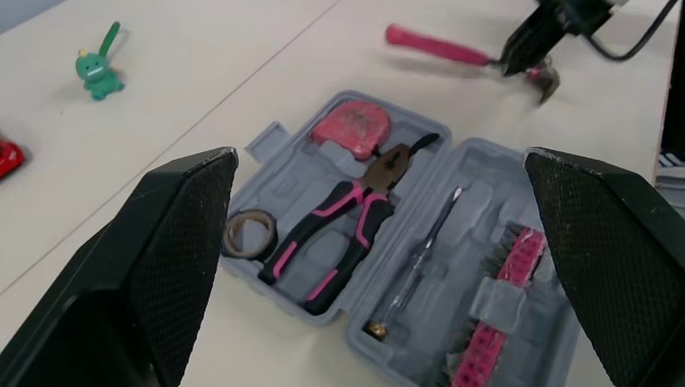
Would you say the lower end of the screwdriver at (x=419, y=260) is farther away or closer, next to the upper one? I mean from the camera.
closer
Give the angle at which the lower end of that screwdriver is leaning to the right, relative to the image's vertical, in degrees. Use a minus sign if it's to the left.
-28
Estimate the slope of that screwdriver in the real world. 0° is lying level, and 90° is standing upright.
2°
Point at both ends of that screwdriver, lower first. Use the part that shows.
(x=376, y=339) and (x=458, y=186)
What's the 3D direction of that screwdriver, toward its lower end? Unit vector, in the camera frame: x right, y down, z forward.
(-0.53, 0.73, -0.42)
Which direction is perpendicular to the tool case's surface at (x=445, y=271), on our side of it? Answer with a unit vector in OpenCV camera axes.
(-0.04, -0.53, -0.85)
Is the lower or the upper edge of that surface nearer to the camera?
the lower edge
